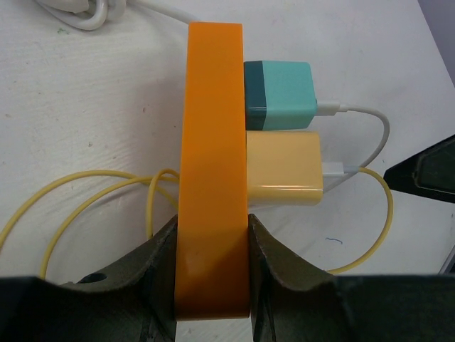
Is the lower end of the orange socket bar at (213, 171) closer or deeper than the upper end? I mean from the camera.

Closer

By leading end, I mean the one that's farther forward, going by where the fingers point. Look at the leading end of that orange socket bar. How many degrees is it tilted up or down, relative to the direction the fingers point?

Up by 23 deg

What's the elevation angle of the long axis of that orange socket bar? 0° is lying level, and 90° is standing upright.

5 deg

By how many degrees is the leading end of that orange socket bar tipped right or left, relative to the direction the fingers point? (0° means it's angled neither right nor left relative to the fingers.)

Right by 1 deg

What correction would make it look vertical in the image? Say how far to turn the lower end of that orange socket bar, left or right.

Turn it right by 2 deg

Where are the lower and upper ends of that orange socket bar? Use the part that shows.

(208, 319) and (218, 23)

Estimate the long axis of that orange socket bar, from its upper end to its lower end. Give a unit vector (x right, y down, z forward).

[-0.02, 0.94, -0.33]

